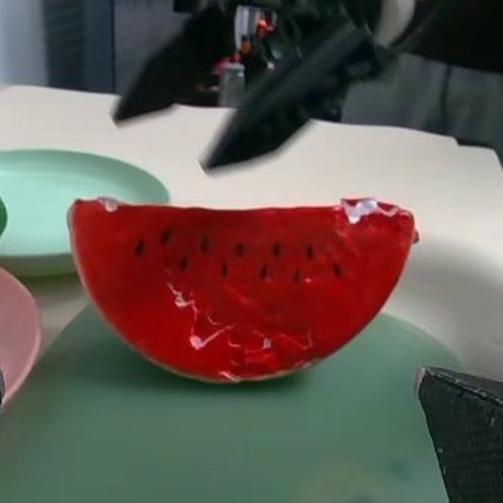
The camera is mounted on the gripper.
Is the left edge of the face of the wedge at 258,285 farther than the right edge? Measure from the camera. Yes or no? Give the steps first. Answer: Normal (right, down, forward): (0.14, 0.02, -0.99)
Result: no
